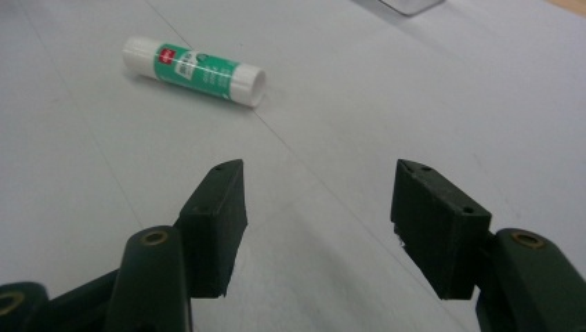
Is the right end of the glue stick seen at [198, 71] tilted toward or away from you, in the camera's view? Toward me
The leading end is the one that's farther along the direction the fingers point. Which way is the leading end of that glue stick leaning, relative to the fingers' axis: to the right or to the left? To the left
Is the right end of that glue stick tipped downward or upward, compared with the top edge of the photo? Downward
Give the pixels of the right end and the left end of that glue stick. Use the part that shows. [263, 91] and [123, 48]
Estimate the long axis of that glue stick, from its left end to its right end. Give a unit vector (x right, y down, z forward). [0.93, 0.32, -0.17]
